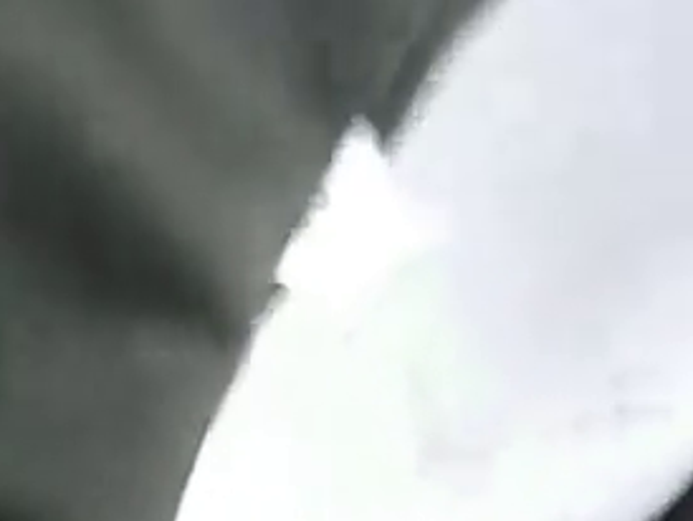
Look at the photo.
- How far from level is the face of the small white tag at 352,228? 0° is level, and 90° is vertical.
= 1°
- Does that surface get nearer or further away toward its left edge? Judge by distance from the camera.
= nearer
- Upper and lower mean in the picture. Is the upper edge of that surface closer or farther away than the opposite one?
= closer
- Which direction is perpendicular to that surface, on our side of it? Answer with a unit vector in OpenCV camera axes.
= x=0.65, y=0.41, z=-0.64
